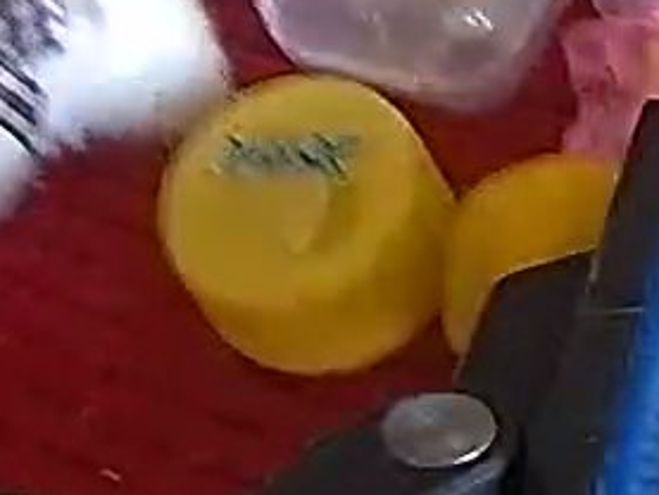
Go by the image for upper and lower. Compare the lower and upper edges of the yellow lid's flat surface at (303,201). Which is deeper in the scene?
upper
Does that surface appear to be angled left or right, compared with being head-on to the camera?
left
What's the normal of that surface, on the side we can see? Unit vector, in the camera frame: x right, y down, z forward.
x=-0.36, y=-0.52, z=-0.77
